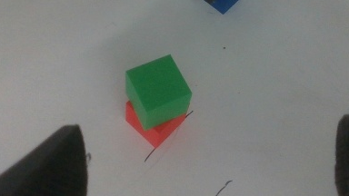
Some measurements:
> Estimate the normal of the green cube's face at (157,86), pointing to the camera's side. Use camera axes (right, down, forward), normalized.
[0.09, -0.34, -0.93]
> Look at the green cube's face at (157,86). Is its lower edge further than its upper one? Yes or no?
no
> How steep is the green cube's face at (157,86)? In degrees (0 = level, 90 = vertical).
7 degrees
